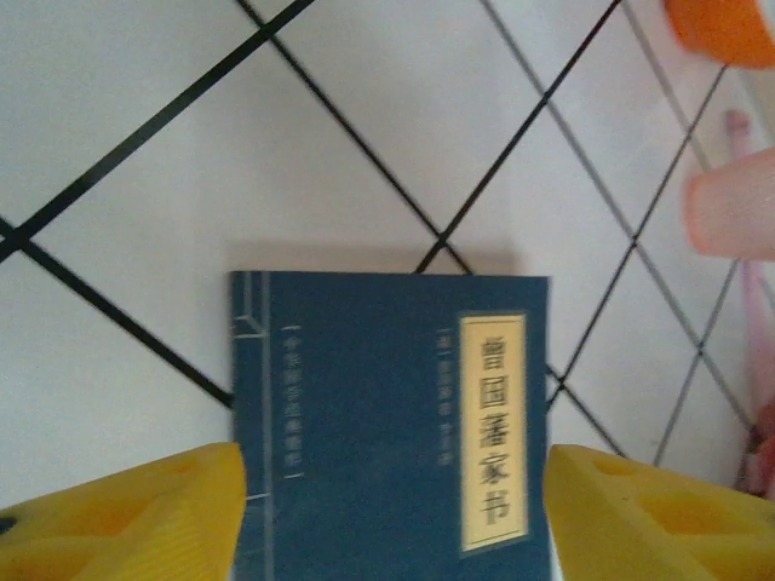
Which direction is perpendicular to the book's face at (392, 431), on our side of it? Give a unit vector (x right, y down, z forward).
(0.49, -0.04, -0.87)
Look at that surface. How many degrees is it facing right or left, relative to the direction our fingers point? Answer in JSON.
{"direction": "right", "degrees": 33}
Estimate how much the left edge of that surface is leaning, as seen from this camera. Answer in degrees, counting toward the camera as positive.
31
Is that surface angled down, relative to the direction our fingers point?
No.
